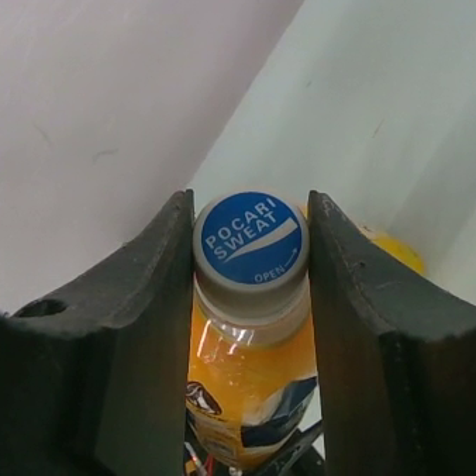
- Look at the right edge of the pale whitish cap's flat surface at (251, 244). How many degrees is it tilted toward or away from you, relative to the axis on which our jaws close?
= 0°.
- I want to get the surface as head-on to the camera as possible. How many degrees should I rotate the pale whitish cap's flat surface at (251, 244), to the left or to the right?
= Turn it 1° to the right.
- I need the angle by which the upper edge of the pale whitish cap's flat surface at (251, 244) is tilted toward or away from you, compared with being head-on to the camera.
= 19° away from me.
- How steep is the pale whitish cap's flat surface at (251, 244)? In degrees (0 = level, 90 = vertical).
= 39°.
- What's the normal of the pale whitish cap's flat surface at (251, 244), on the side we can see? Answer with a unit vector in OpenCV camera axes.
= (-0.04, -0.34, -0.94)
